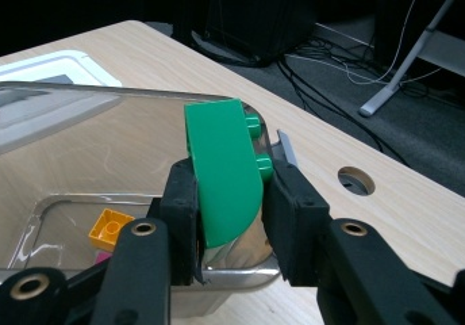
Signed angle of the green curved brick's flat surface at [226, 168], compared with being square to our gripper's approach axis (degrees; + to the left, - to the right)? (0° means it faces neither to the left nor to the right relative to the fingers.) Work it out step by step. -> Normal (right, down, forward): (0.12, -0.34, -0.93)
Fingers: (-0.09, -0.31, 0.95)
Result: -2
